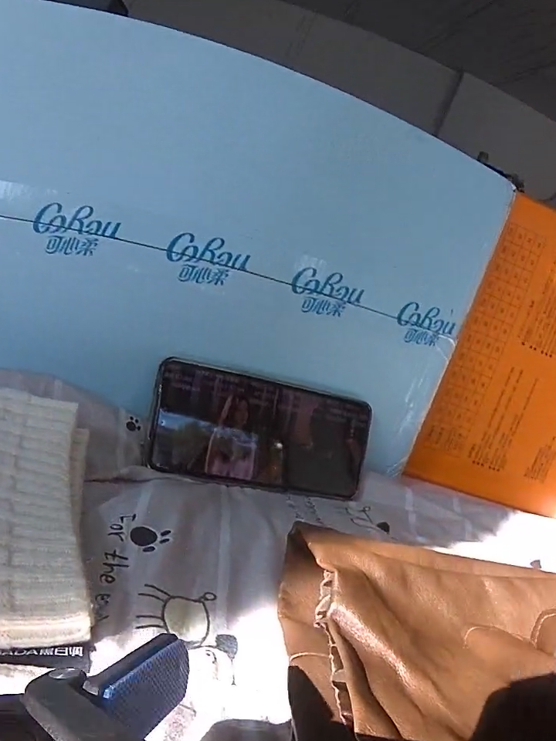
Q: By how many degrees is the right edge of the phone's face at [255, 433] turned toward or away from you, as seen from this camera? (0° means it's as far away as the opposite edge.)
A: away by 22 degrees
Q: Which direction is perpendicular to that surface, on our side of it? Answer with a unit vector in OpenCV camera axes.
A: (0.40, -0.09, -0.91)
